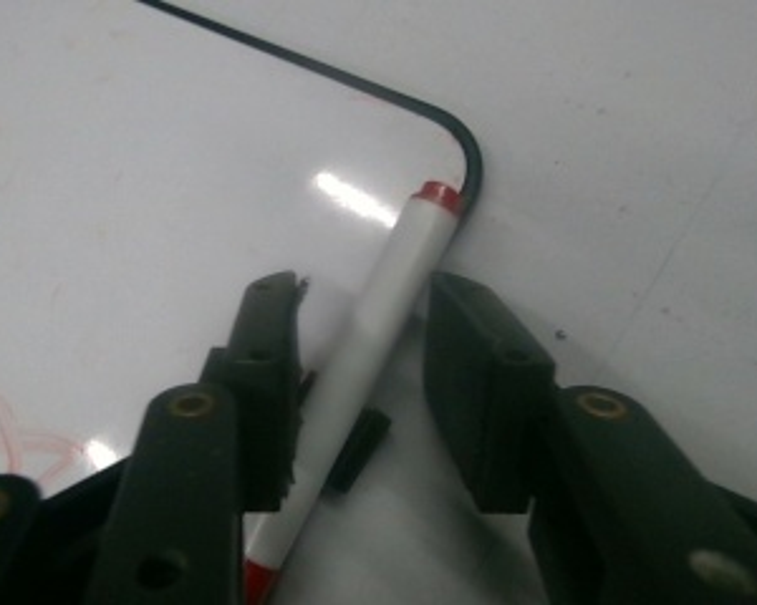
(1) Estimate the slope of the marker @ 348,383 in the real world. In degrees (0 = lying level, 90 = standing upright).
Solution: 2°
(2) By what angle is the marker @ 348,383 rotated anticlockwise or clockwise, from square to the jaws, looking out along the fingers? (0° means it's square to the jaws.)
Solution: clockwise by 29°
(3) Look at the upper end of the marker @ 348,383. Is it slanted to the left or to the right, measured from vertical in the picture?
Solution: to the right
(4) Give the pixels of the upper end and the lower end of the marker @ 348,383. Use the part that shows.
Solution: 440,182 and 246,602
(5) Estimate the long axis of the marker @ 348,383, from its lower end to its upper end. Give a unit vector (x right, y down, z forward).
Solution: [0.40, -0.88, 0.25]
